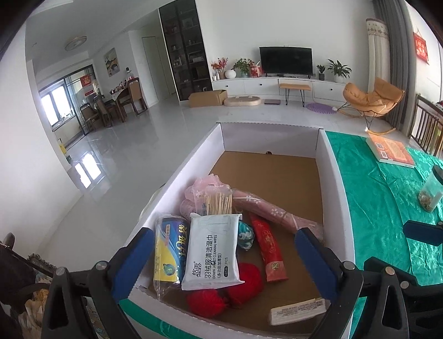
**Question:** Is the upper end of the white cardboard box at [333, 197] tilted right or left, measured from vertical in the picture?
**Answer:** Left.

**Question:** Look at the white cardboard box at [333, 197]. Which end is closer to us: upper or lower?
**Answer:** The lower end.

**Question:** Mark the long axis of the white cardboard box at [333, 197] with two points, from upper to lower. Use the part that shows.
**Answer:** [316, 130] and [339, 265]

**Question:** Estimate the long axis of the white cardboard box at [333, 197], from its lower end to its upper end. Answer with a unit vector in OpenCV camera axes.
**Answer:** [0.33, -0.60, 0.73]

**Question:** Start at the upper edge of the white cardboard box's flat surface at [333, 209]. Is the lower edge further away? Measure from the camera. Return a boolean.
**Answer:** False

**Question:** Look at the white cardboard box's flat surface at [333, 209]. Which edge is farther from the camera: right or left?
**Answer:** The left edge.

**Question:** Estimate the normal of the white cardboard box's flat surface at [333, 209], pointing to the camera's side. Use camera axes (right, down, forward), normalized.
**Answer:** [-0.93, -0.08, 0.36]

